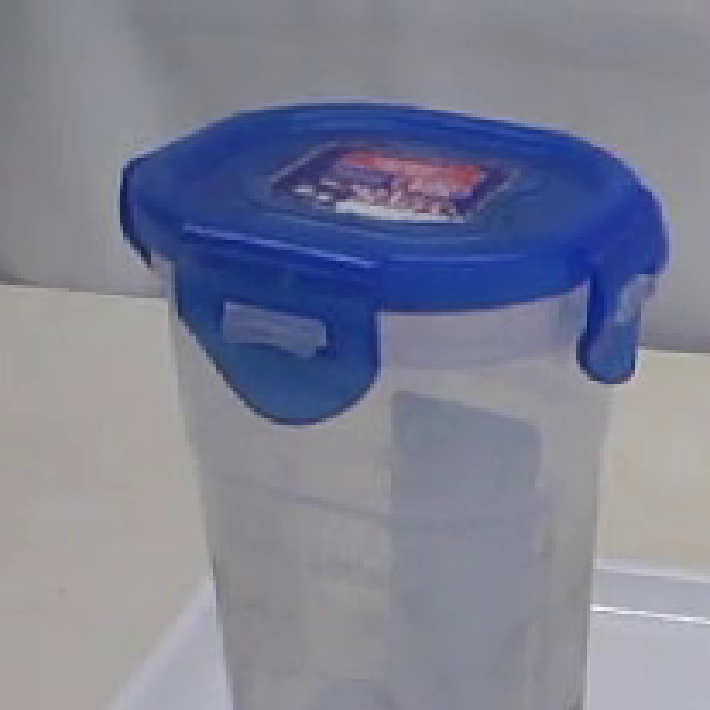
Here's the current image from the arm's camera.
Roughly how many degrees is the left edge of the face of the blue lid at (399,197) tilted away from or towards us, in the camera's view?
3 degrees towards us.
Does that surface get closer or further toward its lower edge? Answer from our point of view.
Closer.
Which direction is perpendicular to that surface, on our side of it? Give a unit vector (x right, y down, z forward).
(0.00, -0.92, -0.39)
